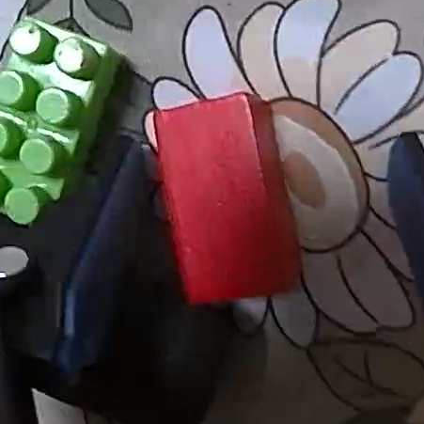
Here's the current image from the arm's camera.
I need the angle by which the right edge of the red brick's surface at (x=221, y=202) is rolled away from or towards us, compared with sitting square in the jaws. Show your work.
Normal (right, down, forward): (-0.22, 0.10, -0.97)
Line between the fingertips: (1.00, 0.02, -0.09)
Result: 7 degrees towards us
